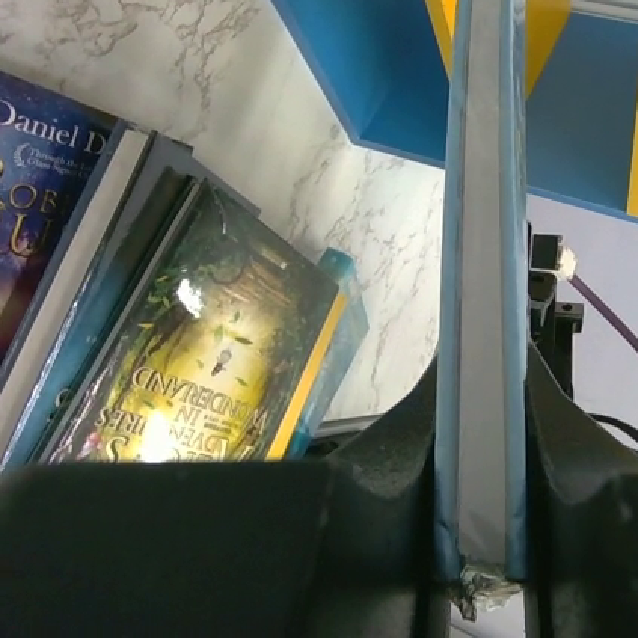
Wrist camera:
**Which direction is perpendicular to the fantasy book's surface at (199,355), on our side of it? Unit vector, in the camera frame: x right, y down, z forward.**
[0.75, 0.23, -0.62]

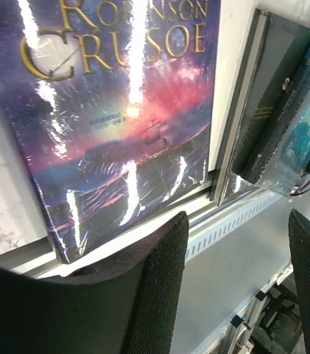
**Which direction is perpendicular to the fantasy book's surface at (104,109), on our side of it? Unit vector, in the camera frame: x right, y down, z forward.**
[0.61, 0.47, -0.64]

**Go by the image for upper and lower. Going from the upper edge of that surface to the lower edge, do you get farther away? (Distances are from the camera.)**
yes

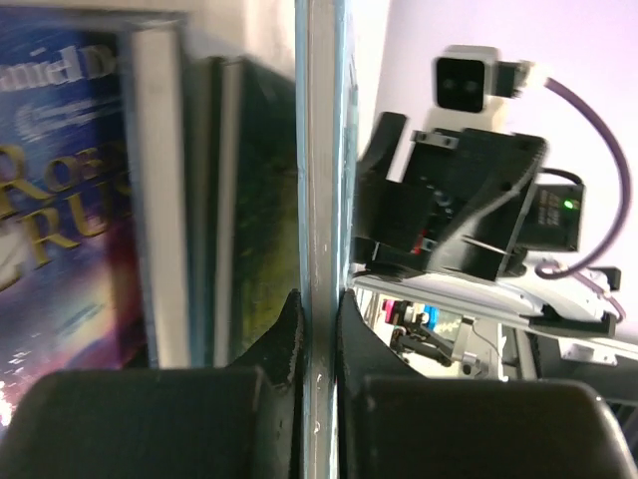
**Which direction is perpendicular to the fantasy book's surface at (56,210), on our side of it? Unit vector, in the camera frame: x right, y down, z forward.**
[0.94, 0.21, -0.26]

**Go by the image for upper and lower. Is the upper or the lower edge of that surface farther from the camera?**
the lower edge

